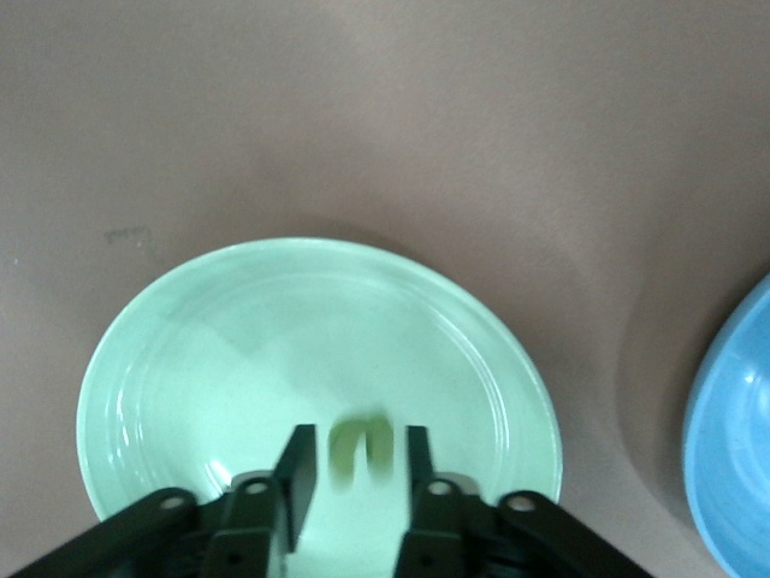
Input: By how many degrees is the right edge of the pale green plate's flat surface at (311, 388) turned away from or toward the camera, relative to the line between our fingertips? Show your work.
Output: Normal (right, down, forward): (-0.06, 0.28, -0.96)
Line between the fingertips: (1.00, -0.02, -0.01)
Result: Toward the camera by 3°
